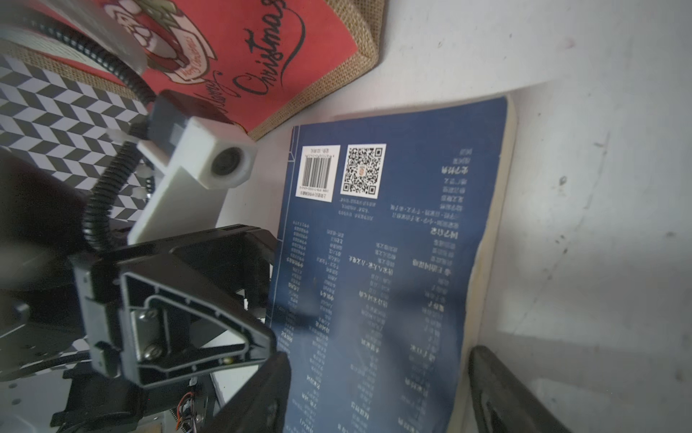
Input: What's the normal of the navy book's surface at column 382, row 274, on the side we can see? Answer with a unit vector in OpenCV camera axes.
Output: [-0.67, -0.11, -0.74]
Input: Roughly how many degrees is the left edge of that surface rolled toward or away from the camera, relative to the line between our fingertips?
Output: Away by 39 deg.
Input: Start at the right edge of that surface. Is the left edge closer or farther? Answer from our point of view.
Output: Farther.
